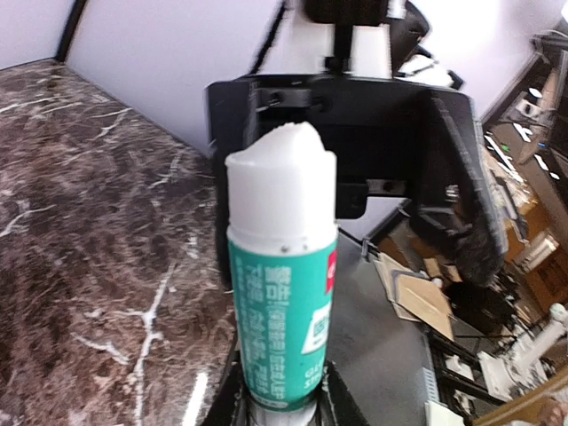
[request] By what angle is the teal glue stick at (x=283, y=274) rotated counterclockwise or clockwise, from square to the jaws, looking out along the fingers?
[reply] 0°
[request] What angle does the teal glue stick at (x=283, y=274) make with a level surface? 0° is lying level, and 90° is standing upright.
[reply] 52°
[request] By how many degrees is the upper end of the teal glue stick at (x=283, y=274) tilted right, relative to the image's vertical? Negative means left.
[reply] 0
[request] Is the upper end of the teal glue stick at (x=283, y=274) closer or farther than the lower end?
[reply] Closer
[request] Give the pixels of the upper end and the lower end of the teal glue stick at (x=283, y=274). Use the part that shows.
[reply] (x=281, y=123) and (x=283, y=424)
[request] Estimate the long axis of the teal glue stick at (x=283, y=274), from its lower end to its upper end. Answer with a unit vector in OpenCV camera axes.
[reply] (-0.01, -0.95, -0.33)
